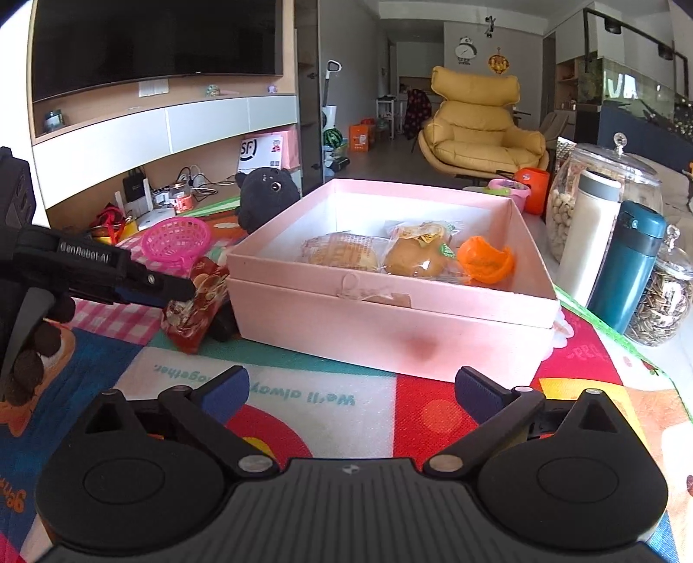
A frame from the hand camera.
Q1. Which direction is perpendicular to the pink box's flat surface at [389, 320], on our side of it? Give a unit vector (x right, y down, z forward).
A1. (-0.30, 0.44, -0.84)

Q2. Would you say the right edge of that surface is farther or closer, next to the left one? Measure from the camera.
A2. closer

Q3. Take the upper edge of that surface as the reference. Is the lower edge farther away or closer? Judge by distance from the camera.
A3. farther away

